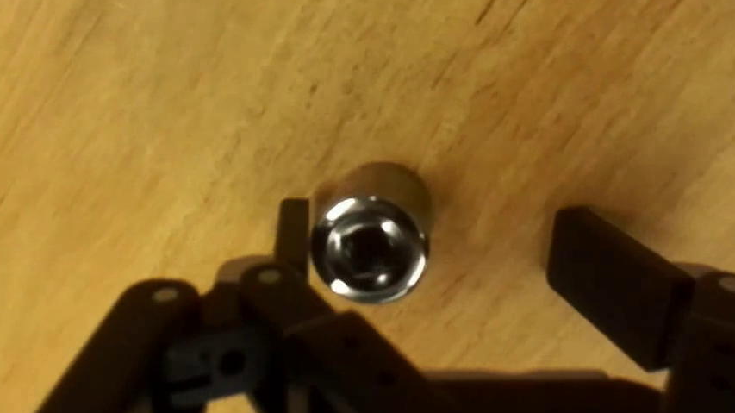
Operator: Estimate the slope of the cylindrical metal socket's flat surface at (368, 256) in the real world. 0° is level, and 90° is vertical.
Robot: 5 deg
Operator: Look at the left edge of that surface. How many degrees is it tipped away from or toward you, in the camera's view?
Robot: 5 deg away
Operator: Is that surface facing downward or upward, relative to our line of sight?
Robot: down
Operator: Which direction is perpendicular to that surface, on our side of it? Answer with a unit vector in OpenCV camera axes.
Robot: (-0.07, 0.37, -0.93)
